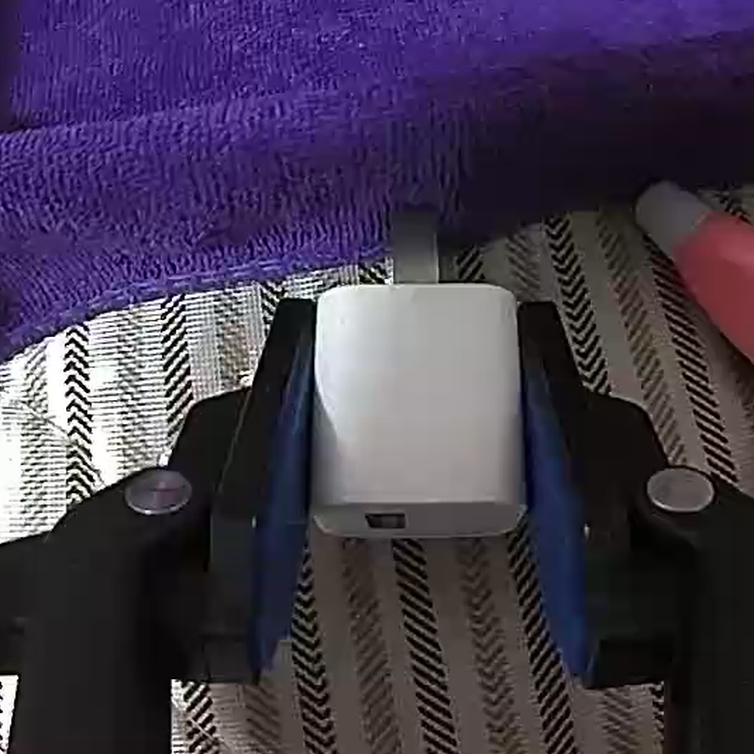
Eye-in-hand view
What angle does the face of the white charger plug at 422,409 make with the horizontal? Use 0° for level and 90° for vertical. 4°
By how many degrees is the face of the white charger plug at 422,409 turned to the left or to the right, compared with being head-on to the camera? 0°
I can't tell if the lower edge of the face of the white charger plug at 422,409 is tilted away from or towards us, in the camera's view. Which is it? towards us
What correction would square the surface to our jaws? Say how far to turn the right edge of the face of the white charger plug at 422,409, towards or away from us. turn it away from us by 1°
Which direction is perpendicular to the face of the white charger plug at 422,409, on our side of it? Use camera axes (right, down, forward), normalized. (-0.04, -0.22, -0.97)
